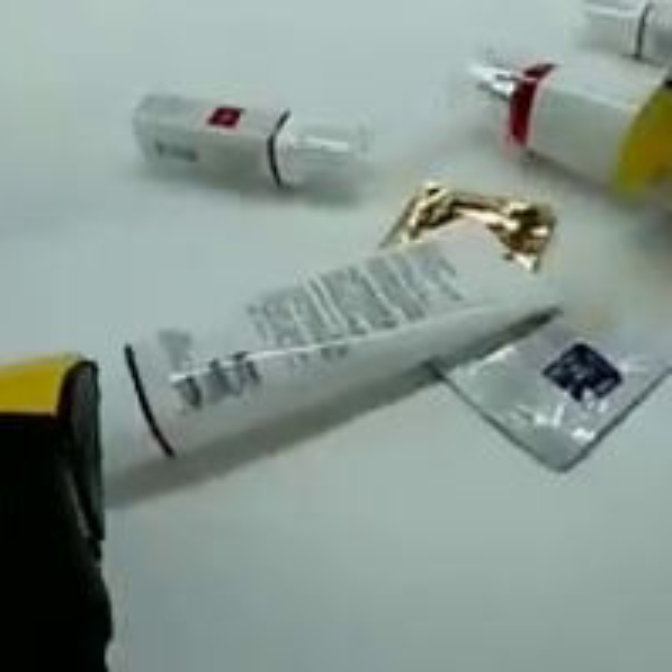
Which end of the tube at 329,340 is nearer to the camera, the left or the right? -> Left.
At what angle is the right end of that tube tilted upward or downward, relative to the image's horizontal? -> Up by 22°.
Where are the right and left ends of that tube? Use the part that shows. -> 532,251 and 124,413
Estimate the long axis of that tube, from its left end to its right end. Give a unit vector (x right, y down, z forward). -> [0.89, -0.38, 0.25]
